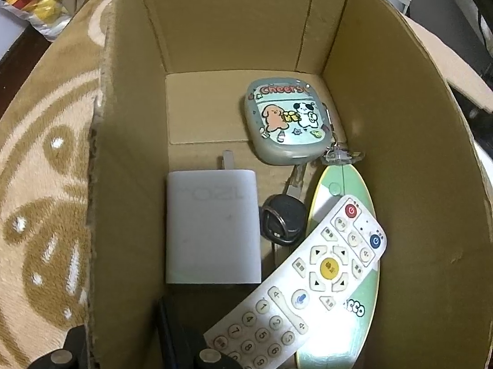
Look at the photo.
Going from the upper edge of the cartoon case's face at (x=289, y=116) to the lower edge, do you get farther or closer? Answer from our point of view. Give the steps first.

Normal (right, down, forward): [0.06, -0.25, -0.97]
Result: Closer.

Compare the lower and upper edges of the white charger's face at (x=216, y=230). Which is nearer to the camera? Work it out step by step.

Normal (right, down, forward): [0.16, -0.37, -0.91]
Result: The lower edge.

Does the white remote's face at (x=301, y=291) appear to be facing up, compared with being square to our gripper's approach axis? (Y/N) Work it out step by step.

Normal (right, down, forward): [-0.07, -0.45, -0.89]
Fingers: [-0.41, -0.09, 0.91]
Result: Y

